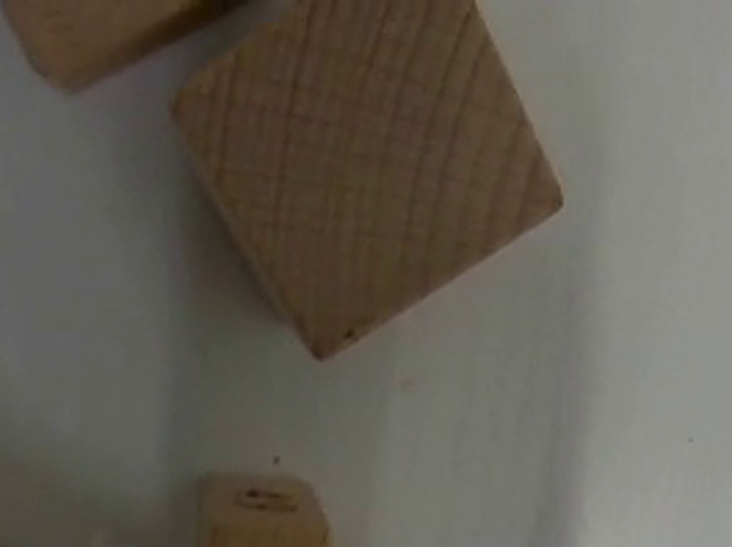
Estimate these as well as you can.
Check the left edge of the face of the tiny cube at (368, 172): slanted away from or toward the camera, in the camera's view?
Toward.

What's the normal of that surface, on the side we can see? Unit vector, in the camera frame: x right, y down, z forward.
(0.19, 0.07, -0.98)

